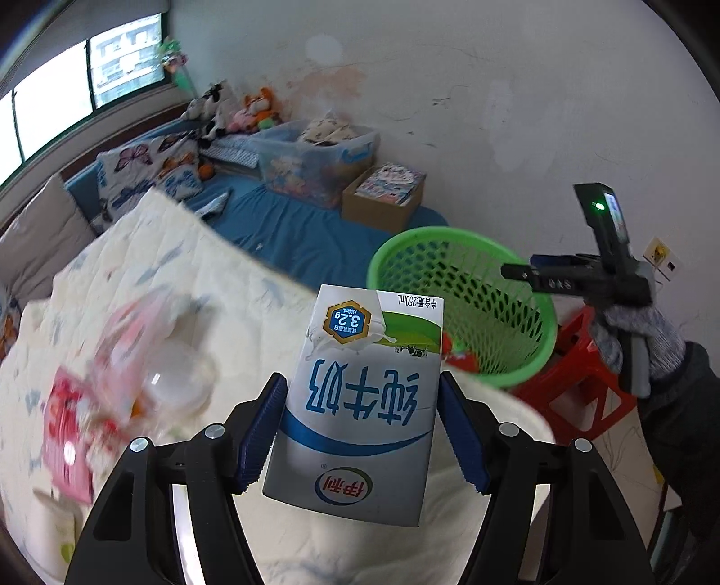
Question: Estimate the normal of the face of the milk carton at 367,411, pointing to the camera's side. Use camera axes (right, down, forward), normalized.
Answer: (-0.04, -0.57, -0.82)

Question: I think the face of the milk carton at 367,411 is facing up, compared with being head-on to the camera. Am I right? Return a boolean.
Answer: True

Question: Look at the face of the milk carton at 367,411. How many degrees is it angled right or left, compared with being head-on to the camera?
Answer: 1° left

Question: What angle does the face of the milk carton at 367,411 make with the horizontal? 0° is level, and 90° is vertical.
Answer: 9°

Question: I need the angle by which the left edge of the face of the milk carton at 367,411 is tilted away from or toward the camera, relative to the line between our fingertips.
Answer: 4° away

